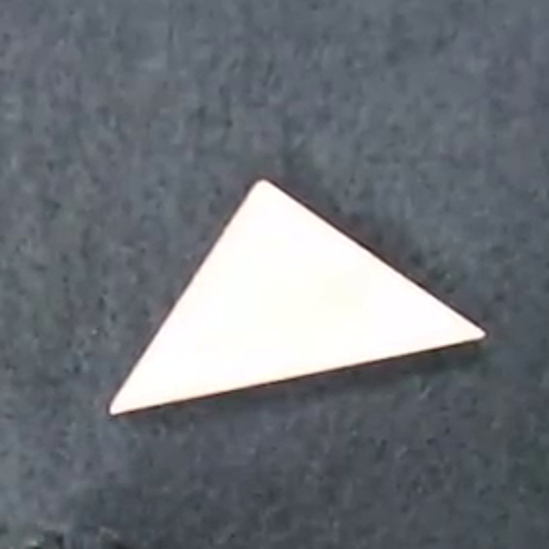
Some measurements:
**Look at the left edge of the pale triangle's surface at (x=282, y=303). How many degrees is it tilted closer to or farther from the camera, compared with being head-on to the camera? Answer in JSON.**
{"direction": "closer", "degrees": 8}

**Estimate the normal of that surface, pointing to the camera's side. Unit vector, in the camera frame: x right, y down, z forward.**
[0.13, -0.01, -0.99]

